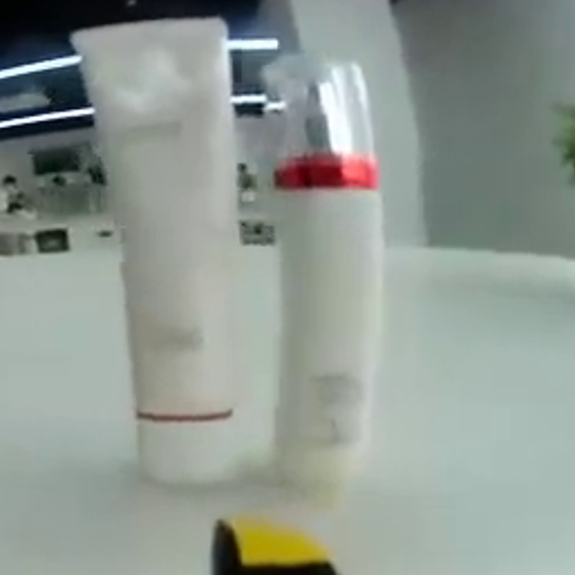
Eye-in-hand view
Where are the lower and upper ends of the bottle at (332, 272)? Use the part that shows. (307, 490) and (309, 55)
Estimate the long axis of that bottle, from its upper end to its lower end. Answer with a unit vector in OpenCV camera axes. x=-0.02, y=0.99, z=0.11
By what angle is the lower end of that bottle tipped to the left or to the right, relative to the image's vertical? 0°.
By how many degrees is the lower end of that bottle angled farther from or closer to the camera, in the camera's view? 5° farther from the camera.
